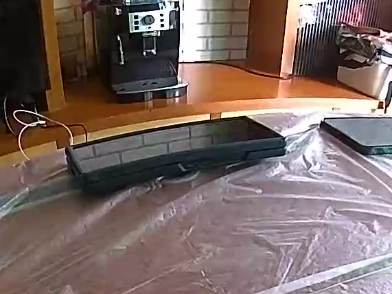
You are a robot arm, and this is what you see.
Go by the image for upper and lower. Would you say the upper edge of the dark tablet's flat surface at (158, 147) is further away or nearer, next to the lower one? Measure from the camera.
Further away
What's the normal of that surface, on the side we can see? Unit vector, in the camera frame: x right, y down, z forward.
[0.02, -0.91, -0.42]
